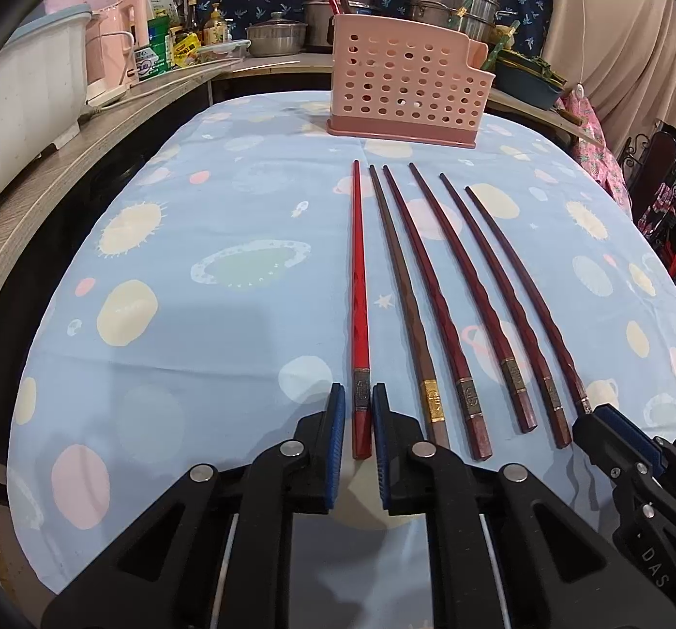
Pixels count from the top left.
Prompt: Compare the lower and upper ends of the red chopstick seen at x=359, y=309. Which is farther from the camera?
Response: Upper.

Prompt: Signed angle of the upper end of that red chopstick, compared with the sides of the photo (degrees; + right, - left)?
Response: -1

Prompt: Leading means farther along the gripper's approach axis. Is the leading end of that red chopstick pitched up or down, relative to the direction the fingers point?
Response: Up.

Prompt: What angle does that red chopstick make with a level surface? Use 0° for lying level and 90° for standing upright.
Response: 0°.

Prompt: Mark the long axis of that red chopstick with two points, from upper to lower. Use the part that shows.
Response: x=356, y=160 and x=362, y=458

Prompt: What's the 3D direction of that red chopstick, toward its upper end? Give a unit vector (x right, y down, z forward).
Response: x=0.02, y=-0.83, z=0.56

